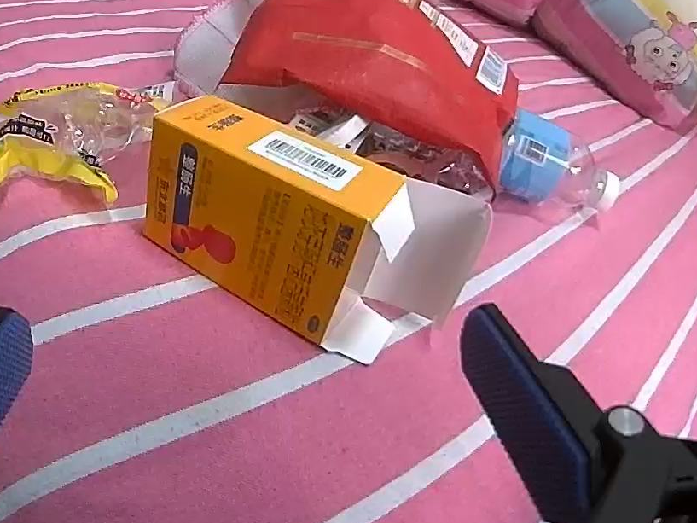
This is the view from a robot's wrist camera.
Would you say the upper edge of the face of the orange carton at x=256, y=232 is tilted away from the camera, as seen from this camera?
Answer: No.
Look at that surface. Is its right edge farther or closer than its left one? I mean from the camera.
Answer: Closer.
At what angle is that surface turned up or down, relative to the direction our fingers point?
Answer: Down by 6 degrees.
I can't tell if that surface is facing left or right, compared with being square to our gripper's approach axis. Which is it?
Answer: Left.
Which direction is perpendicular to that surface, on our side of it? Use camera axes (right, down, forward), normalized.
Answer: x=-0.39, y=0.45, z=-0.80
